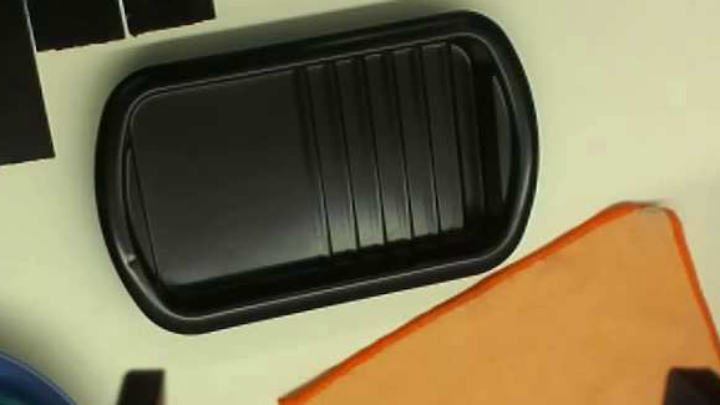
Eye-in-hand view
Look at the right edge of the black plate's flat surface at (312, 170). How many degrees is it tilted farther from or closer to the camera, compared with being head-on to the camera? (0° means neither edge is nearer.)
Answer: Farther by 13°.
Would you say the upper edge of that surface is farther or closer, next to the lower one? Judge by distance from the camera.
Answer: Closer.
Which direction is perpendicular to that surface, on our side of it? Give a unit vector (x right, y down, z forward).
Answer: (0.27, 0.18, -0.95)
